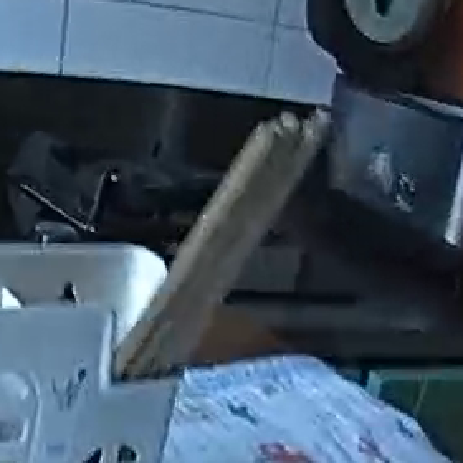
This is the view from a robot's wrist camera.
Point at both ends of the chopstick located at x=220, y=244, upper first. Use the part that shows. x=307, y=101 and x=128, y=386
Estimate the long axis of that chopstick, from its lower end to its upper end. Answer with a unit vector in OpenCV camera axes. (0.46, -0.69, -0.55)
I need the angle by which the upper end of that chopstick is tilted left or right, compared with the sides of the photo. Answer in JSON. {"direction": "right", "degrees": 32}
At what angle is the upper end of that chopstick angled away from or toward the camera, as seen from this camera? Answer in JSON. {"direction": "toward", "degrees": 36}
